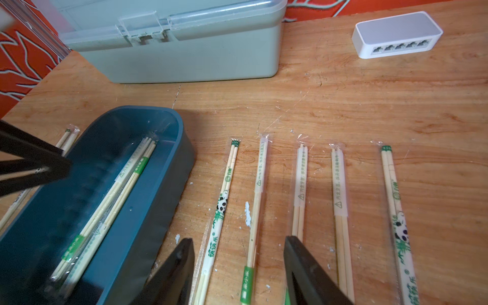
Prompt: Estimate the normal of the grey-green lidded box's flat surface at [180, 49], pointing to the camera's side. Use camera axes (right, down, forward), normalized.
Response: x=-0.17, y=0.93, z=-0.34

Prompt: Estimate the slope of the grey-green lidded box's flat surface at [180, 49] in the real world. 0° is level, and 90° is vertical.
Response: 81°.

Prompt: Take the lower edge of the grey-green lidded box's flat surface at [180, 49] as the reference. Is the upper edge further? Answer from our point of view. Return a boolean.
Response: False

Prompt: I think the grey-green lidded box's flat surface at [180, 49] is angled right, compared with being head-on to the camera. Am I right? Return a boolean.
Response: False

